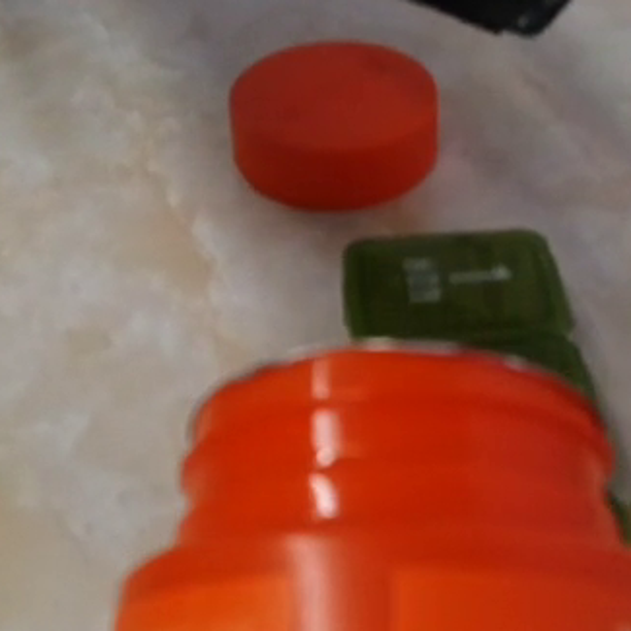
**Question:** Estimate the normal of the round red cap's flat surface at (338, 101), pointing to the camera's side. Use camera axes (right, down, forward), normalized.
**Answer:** (-0.05, -0.68, -0.73)

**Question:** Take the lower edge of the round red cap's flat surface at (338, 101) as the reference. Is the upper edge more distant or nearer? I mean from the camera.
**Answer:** more distant

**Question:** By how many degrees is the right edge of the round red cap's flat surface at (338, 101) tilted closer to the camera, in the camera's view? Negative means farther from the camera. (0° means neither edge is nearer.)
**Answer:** 3

